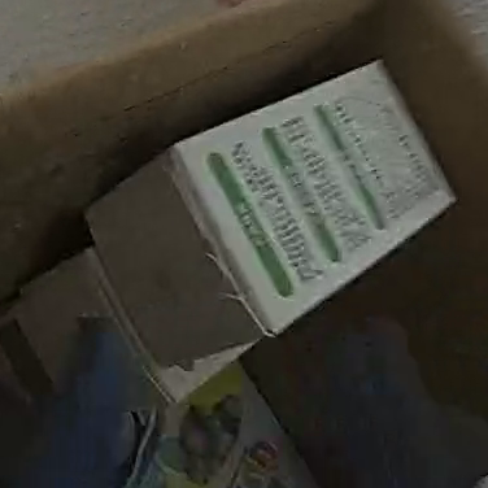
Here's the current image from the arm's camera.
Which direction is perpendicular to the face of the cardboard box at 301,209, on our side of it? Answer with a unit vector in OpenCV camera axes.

x=0.57, y=-0.28, z=-0.77

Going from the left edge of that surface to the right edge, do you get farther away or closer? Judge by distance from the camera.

farther away

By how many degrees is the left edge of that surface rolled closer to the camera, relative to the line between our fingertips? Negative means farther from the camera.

34

